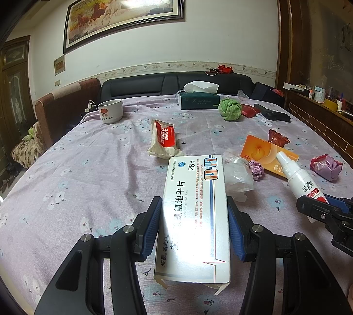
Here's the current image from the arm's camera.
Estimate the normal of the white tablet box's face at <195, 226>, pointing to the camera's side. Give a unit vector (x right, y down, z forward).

x=-0.23, y=-0.69, z=-0.68

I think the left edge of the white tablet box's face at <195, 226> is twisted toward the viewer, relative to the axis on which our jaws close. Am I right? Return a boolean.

false

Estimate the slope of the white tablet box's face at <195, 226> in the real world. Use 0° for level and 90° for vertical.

15 deg

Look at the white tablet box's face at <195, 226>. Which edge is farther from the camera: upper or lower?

upper

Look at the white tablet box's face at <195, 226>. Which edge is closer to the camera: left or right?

right

